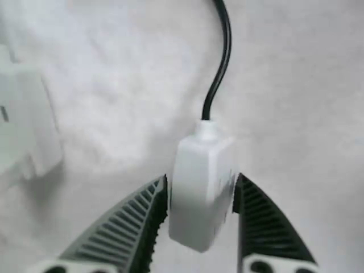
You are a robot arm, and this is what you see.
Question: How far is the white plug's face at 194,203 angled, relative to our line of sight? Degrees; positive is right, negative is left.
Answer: -26

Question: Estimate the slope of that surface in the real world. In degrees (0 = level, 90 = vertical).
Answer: 24°

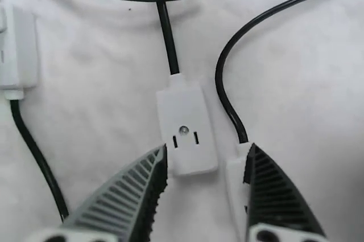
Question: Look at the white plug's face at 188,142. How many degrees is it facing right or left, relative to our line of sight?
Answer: 0°

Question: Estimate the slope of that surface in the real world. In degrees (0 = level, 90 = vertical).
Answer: 13°

